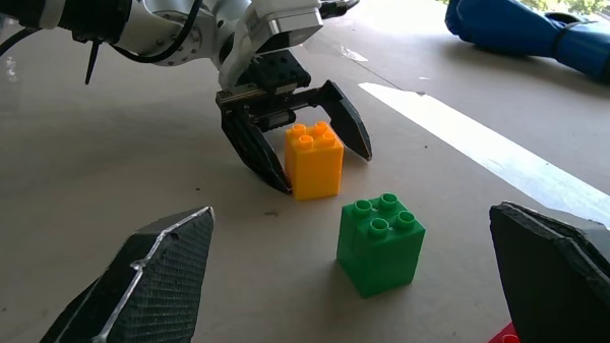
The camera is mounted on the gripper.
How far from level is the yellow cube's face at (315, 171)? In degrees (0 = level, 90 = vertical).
88 degrees

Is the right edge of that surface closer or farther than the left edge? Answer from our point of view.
Farther

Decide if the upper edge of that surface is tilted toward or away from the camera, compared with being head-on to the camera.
Toward the camera

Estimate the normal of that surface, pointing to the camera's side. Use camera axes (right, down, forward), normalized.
[0.25, 0.53, -0.81]

